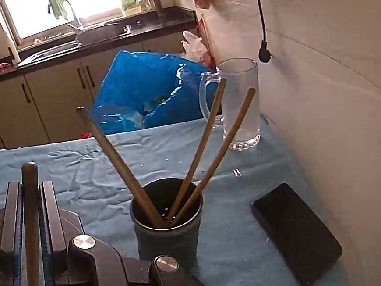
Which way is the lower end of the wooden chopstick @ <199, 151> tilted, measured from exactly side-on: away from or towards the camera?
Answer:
Away
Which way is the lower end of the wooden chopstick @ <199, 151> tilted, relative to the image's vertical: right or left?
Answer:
Left
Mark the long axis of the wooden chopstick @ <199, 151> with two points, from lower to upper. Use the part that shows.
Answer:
<167, 220> and <223, 78>
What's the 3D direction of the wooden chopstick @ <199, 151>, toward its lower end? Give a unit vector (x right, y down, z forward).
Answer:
(-0.37, 0.92, 0.14)
